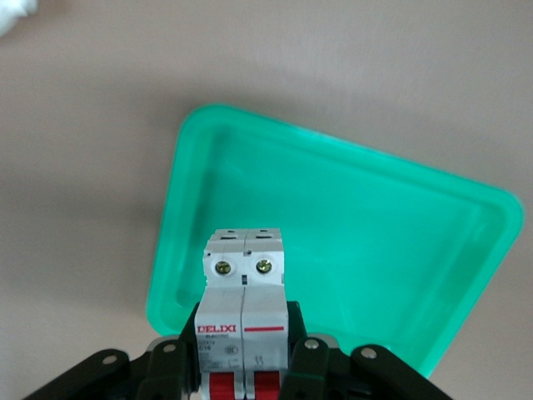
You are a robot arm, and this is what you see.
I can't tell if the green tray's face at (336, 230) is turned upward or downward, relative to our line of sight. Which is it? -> down
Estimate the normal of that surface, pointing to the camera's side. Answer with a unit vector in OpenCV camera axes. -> [-0.03, 0.34, -0.94]
